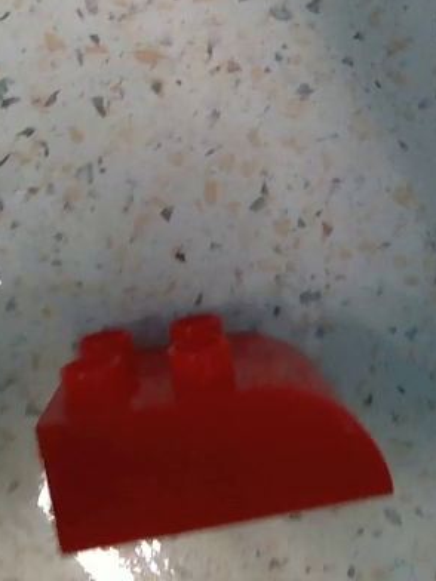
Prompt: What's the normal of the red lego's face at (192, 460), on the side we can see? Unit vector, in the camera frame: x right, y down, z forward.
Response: x=0.08, y=0.15, z=-0.99

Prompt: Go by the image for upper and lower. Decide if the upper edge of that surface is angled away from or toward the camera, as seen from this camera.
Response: toward the camera

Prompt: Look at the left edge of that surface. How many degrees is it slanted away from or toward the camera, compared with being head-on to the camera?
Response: 3° toward the camera

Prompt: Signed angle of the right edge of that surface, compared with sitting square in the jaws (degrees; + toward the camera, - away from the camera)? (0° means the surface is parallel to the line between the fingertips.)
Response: -4

